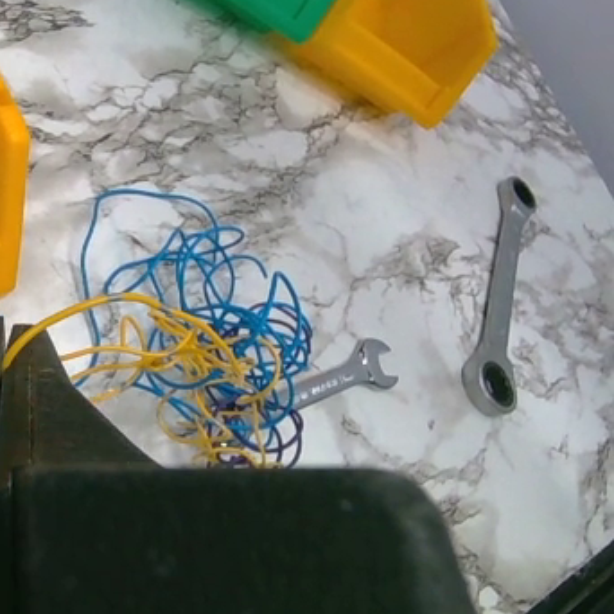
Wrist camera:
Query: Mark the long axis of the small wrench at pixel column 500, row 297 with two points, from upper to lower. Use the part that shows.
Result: column 519, row 178 and column 481, row 414
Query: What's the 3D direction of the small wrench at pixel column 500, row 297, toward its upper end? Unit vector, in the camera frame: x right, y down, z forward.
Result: (0.27, -0.66, 0.70)
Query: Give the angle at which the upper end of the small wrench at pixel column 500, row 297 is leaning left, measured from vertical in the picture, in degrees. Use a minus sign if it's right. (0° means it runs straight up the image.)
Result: -9
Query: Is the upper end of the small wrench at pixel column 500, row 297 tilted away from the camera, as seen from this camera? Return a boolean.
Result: True
